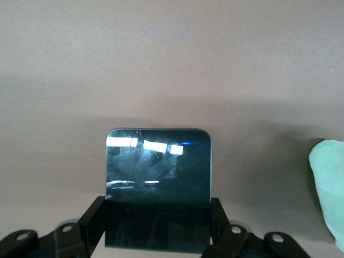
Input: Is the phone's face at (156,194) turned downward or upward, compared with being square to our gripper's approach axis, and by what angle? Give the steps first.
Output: Normal (right, down, forward): [-0.08, -0.04, -1.00]
Fingers: [0.00, -0.11, 0.99]
Result: 9° up
